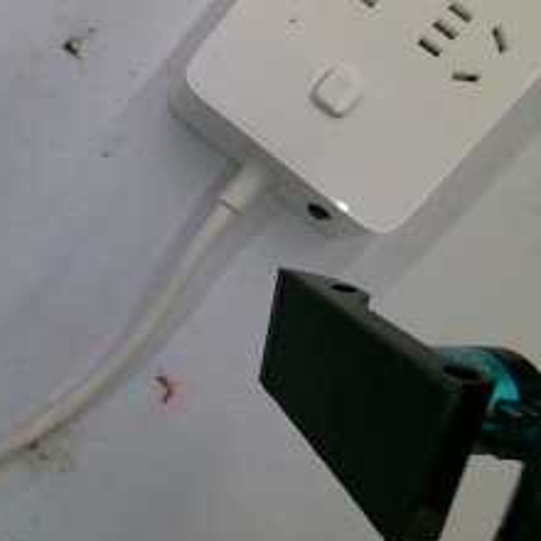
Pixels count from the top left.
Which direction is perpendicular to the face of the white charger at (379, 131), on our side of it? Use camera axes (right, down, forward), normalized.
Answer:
(0.33, 0.02, -0.95)
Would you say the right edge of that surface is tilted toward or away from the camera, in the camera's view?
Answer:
Away from the camera.
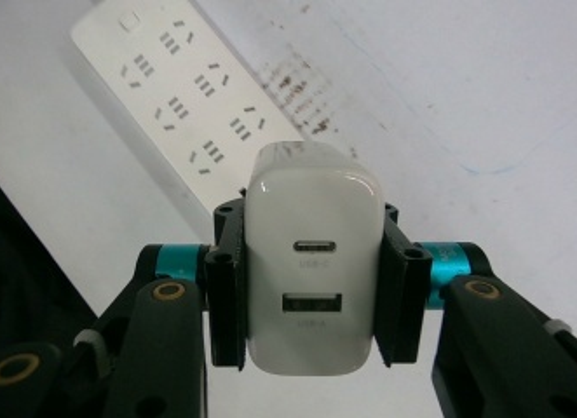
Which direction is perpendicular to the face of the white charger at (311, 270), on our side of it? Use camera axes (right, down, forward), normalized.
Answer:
(0.06, 0.26, -0.96)
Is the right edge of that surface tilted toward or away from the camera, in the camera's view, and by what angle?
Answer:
Away from the camera by 7 degrees.
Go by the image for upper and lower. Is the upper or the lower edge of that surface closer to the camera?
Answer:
The upper edge.
